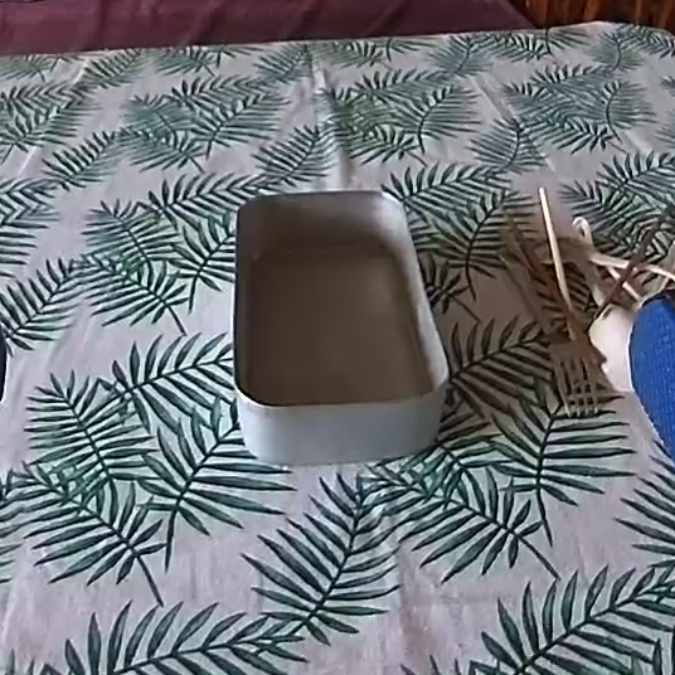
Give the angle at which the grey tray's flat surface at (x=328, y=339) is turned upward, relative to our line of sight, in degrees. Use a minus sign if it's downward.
44
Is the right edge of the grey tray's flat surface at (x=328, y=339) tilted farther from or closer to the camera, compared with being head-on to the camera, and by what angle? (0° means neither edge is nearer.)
0 deg
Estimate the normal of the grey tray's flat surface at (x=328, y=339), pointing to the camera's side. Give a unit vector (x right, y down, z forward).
(0.01, -0.70, -0.72)
